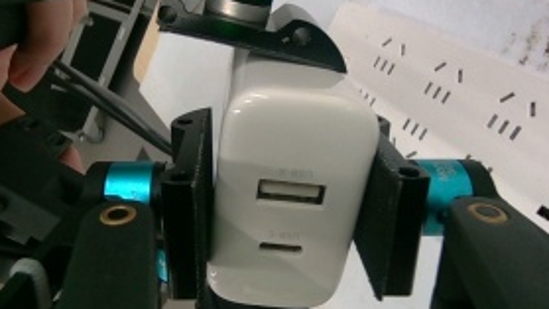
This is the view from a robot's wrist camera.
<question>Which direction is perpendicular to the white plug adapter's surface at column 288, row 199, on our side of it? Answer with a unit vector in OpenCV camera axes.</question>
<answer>x=0.11, y=0.42, z=-0.90</answer>
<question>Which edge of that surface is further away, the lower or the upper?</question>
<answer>the lower edge</answer>
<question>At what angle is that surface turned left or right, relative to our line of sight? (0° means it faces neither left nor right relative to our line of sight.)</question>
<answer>9° right</answer>
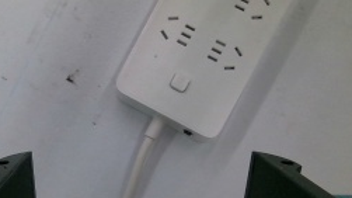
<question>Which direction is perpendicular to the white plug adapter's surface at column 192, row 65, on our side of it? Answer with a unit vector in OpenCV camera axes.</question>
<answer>x=0.14, y=-0.23, z=-0.96</answer>
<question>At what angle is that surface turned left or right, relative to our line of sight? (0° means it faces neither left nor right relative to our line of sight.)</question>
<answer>11° right</answer>
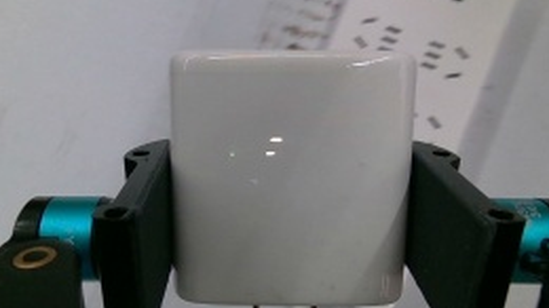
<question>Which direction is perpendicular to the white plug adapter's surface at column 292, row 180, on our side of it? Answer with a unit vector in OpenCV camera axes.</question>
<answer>x=0.01, y=0.13, z=-0.99</answer>
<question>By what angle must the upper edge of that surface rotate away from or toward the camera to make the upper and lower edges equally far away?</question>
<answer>turn it 11° away from the camera</answer>
